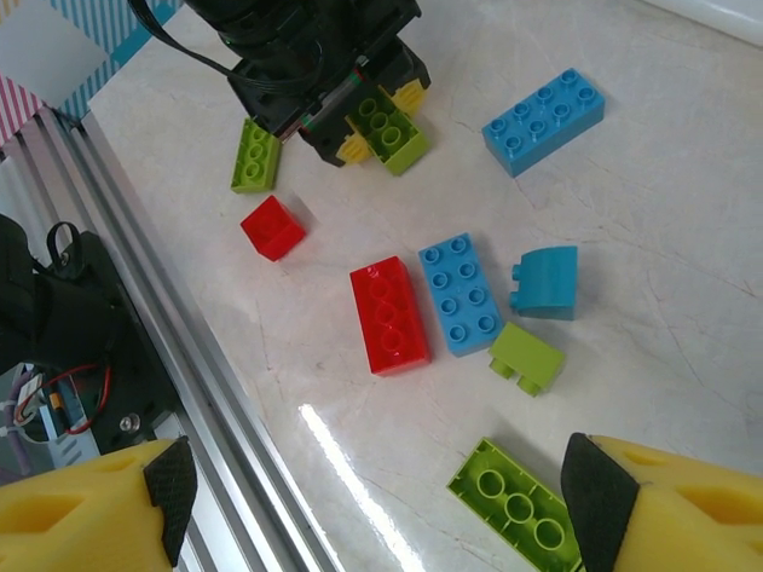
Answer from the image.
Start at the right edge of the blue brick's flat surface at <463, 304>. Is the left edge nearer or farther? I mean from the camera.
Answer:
farther
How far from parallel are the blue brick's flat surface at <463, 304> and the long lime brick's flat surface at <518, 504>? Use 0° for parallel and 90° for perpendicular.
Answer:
2°
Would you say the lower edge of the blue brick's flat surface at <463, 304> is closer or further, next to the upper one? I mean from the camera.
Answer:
closer
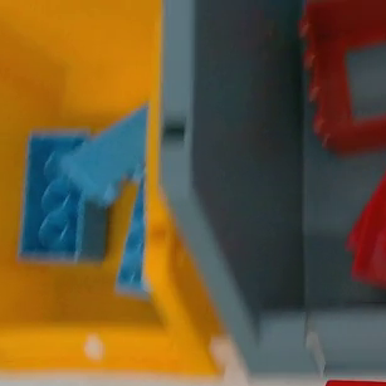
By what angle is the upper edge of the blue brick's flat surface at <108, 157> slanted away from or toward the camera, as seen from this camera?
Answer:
13° away from the camera
